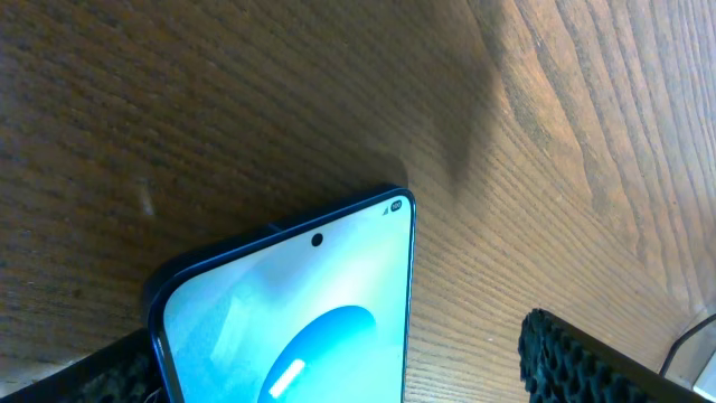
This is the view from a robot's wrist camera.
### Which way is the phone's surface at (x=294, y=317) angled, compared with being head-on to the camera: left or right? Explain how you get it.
Normal (right, down, forward): [0.58, 0.30, -0.76]
Result: right

